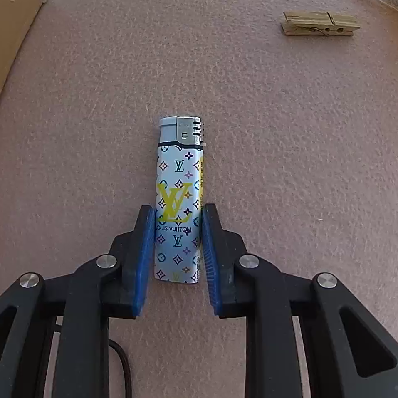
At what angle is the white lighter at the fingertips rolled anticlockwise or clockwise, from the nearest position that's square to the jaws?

4° clockwise

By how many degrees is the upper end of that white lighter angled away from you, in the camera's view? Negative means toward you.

0

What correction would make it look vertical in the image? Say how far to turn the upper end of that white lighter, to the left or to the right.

turn it 3° to the left

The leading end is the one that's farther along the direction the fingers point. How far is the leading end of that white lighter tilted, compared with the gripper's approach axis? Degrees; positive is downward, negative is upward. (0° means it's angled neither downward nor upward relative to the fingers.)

-63

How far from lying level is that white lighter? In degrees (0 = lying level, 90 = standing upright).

1°

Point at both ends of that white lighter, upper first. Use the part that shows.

183,115 and 173,283

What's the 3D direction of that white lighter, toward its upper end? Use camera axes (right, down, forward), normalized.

[0.05, -1.00, 0.01]

